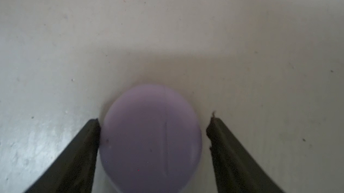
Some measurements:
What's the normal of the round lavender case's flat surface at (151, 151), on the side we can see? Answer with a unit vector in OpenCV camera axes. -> (0.11, 0.19, -0.97)
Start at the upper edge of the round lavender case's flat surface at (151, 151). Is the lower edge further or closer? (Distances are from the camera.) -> Further.
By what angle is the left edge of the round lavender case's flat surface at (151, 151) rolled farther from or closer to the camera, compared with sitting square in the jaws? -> 1° closer to the camera.
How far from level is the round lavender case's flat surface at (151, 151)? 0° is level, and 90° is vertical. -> 2°.
